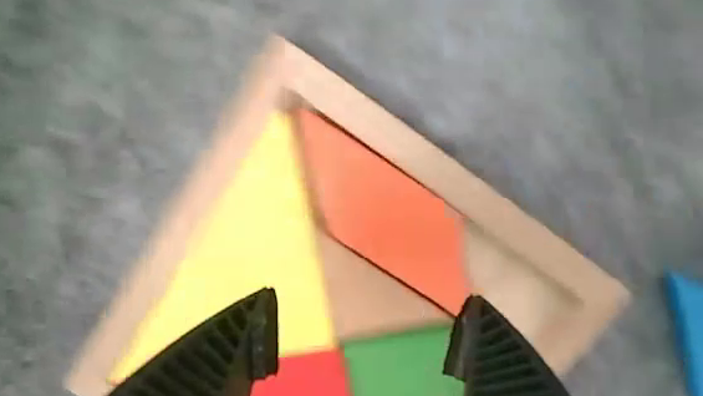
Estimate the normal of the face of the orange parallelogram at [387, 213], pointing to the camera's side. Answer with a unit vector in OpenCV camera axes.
x=0.07, y=0.23, z=-0.97

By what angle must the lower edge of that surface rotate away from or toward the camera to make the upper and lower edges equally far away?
Turn it 15° toward the camera

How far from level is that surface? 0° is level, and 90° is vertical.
1°

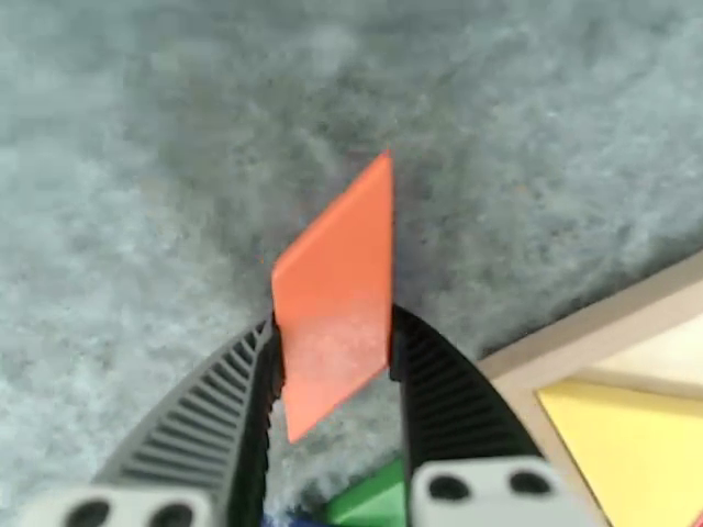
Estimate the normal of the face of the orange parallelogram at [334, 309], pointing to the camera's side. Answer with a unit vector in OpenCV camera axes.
x=-0.04, y=0.44, z=-0.90

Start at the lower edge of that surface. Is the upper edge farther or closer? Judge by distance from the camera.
Closer

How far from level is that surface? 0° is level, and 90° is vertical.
4°

